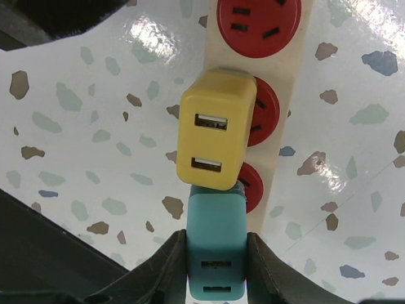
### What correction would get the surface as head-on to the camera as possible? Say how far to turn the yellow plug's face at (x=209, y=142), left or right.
turn it 11° right

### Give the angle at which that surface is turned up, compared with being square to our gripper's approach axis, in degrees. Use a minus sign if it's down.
19

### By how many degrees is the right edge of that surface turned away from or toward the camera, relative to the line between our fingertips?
8° toward the camera

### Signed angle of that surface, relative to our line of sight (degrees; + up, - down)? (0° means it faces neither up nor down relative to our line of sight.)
-21

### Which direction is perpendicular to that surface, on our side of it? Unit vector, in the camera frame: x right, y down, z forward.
(-0.19, 0.37, -0.91)

